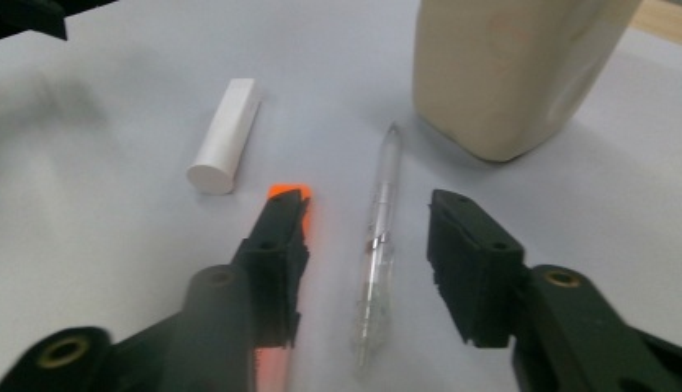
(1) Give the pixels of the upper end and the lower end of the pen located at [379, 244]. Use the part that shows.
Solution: [390, 122] and [367, 376]
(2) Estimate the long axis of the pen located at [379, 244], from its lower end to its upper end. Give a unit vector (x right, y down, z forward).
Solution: [0.14, -0.81, 0.57]
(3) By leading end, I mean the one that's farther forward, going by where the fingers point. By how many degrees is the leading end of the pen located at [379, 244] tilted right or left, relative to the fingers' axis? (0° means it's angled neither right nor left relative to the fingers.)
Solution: 11 degrees right
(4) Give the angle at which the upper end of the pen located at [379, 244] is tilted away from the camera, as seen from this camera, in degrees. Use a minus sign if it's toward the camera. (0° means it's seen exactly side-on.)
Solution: 32
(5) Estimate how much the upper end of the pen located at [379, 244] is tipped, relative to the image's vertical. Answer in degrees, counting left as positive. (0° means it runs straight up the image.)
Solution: -5
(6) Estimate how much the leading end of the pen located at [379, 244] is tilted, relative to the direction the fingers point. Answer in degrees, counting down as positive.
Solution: -37
